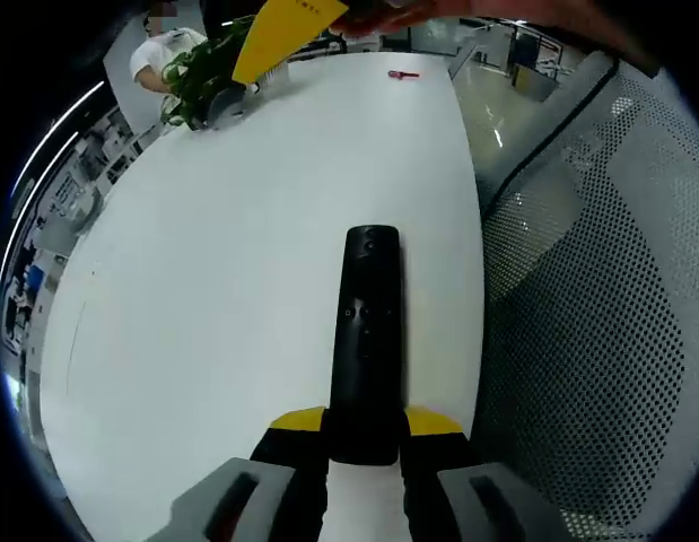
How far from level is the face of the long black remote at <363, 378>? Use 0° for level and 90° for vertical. 3 degrees.
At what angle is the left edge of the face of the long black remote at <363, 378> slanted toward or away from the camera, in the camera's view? 4 degrees away from the camera.
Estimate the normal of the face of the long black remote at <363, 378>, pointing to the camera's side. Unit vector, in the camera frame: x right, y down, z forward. [-0.11, -0.47, -0.88]
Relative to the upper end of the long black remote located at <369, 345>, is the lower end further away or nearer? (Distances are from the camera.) Nearer.
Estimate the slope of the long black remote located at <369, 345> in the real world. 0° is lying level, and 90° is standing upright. 3 degrees.
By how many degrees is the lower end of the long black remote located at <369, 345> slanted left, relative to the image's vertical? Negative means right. 1
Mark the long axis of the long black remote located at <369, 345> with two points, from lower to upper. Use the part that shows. <366, 464> and <371, 225>
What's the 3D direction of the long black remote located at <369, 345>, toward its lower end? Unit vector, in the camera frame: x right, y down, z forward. [-0.05, 0.89, -0.46]
